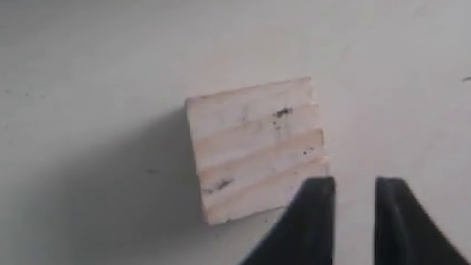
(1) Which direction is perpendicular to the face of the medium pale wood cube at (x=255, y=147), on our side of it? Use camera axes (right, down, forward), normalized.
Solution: (0.02, 0.01, -1.00)
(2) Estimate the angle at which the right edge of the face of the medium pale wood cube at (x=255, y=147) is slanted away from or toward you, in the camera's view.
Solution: 3 degrees away
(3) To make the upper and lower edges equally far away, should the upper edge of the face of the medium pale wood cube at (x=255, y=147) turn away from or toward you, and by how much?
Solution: turn it 2 degrees away from me
